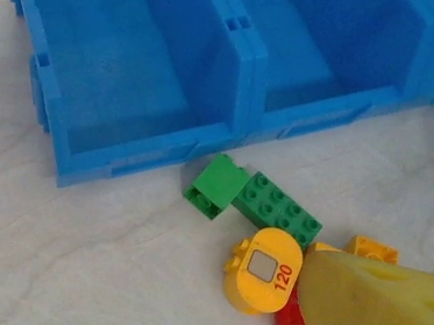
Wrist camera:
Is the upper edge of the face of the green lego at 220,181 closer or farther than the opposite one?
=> farther
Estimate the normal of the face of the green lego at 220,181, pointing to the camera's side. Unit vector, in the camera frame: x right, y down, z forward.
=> x=0.30, y=-0.33, z=-0.89
